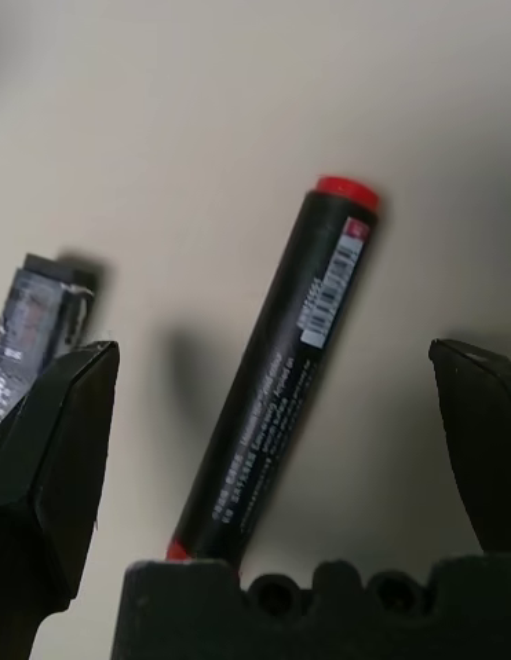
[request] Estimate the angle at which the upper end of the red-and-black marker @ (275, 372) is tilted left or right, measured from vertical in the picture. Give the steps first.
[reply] Ends: upper (348, 179); lower (198, 571)
Result: 21 deg right
